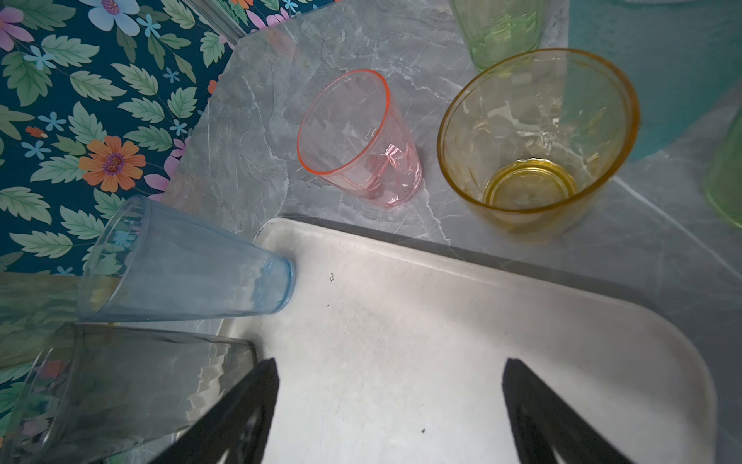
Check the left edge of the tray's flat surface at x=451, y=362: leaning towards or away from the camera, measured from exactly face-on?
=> Away
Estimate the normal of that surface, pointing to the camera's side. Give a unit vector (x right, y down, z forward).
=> [-0.52, -0.30, -0.80]
